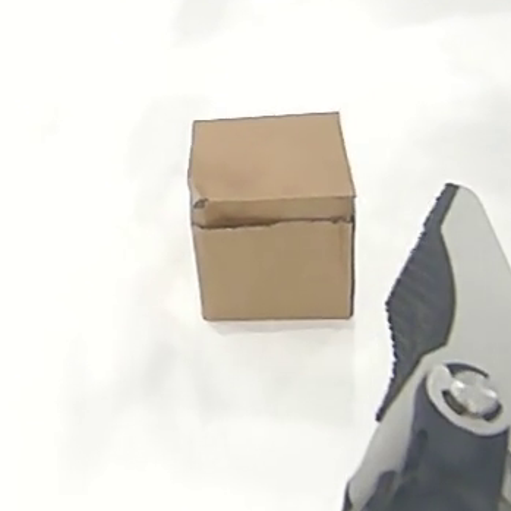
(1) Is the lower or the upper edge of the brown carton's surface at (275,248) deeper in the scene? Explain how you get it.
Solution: Normal (right, down, forward): (0.01, 0.73, -0.68)
Result: Lower.
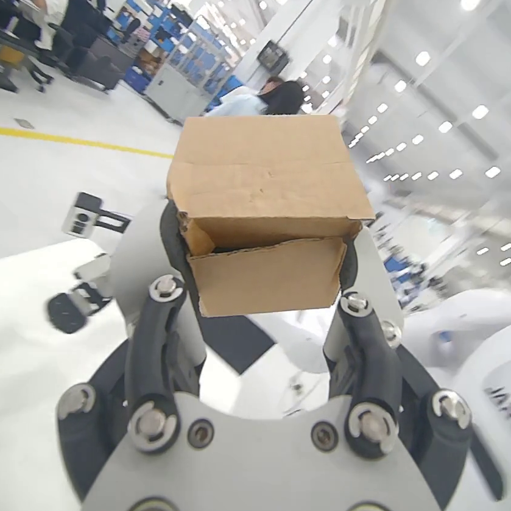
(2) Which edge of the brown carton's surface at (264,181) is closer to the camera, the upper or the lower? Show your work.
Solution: Normal (right, down, forward): (-0.02, -0.58, -0.81)
Result: Lower.
